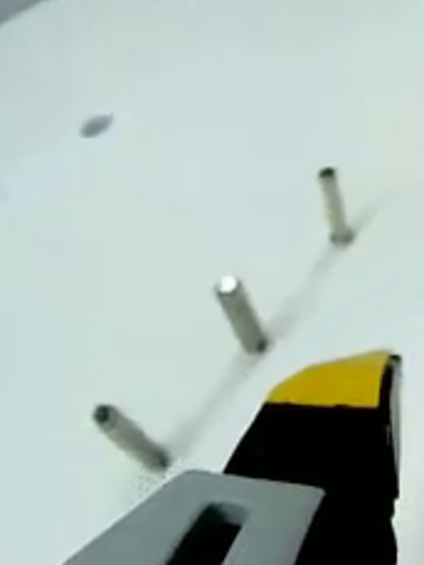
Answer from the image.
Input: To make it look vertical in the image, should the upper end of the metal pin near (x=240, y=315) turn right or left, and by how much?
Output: turn it right by 26°
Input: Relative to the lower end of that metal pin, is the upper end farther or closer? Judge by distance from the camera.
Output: closer
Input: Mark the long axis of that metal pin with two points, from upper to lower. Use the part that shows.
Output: (x=223, y=277) and (x=259, y=353)
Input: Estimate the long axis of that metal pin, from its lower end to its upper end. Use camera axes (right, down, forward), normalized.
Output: (-0.29, -0.63, -0.72)
